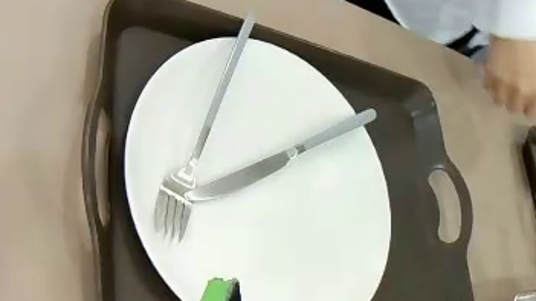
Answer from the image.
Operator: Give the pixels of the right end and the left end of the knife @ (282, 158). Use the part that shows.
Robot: (374, 112) and (190, 204)
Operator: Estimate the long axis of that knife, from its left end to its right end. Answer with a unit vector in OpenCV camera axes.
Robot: (0.73, -0.35, 0.59)
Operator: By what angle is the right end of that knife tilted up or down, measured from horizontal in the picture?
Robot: 27 degrees up
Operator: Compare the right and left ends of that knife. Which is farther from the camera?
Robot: the right end
